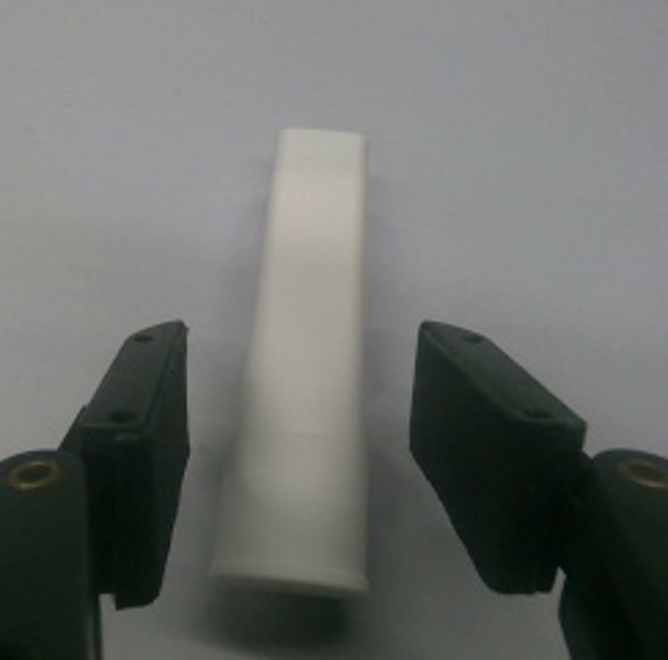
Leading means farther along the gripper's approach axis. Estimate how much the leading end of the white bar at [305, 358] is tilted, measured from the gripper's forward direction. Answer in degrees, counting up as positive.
45
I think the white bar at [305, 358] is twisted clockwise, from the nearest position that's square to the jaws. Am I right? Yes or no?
yes
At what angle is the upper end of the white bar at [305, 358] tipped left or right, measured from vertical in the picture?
right by 5 deg
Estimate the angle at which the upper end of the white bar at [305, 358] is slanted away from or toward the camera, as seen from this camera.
away by 29 deg
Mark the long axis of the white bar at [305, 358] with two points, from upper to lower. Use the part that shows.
[324, 130] and [285, 592]
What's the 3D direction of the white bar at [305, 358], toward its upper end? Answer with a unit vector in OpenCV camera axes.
[0.05, -0.89, 0.46]
